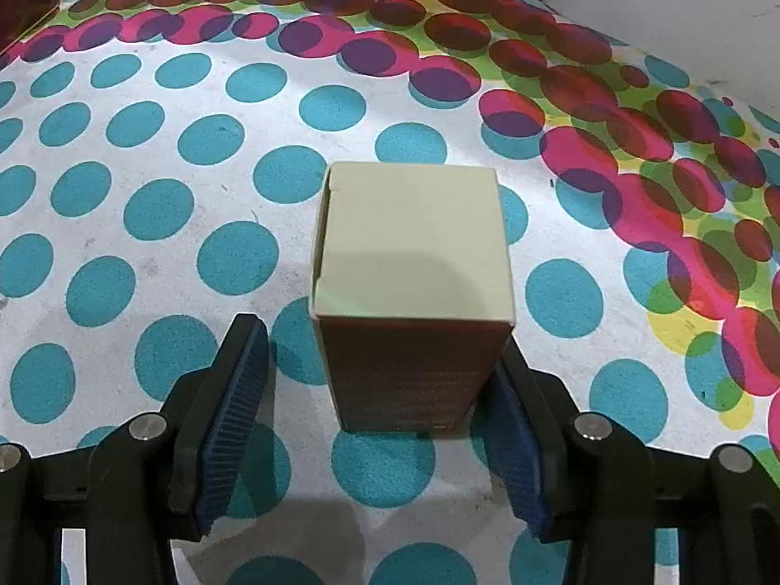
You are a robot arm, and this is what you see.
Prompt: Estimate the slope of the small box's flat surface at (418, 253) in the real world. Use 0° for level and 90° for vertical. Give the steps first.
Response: Normal (right, down, forward): x=0.05, y=-0.43, z=-0.90
Up: x=0.04, y=-0.47, z=-0.88
Result: 3°

